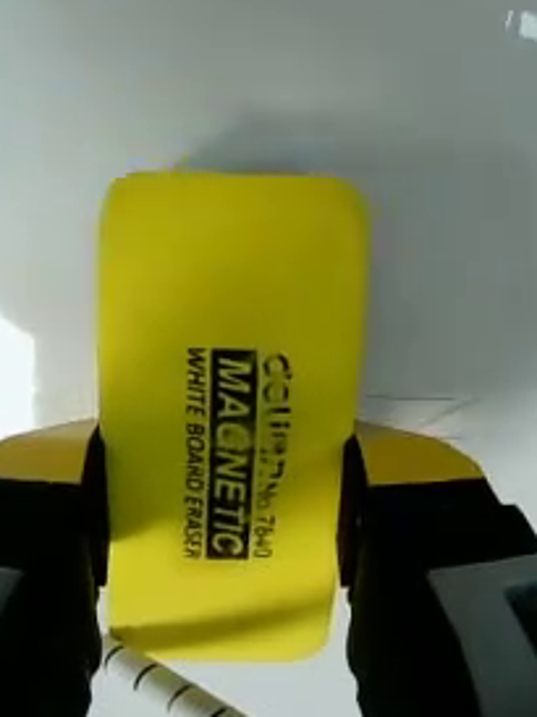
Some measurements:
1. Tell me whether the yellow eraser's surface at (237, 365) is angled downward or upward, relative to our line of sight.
Down.
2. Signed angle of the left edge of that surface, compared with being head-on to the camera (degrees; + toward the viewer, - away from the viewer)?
3
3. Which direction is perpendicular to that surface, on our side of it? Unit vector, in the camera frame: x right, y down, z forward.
x=0.11, y=0.17, z=-0.98
